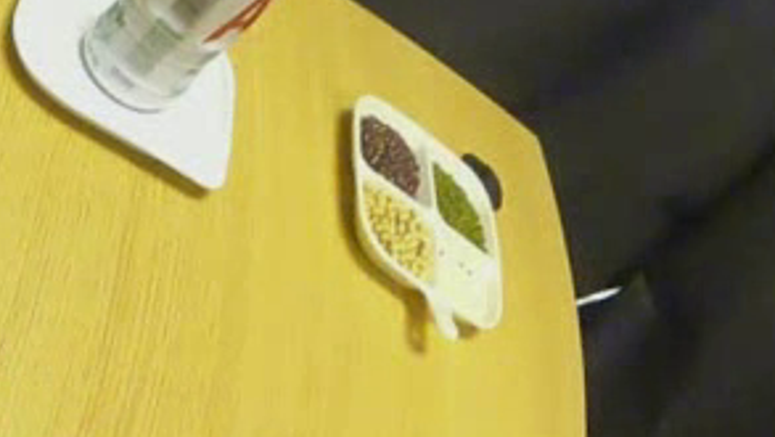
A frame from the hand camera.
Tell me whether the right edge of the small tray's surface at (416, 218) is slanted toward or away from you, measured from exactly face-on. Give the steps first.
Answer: Normal (right, down, forward): (0.70, -0.50, -0.52)
Result: Away from me.
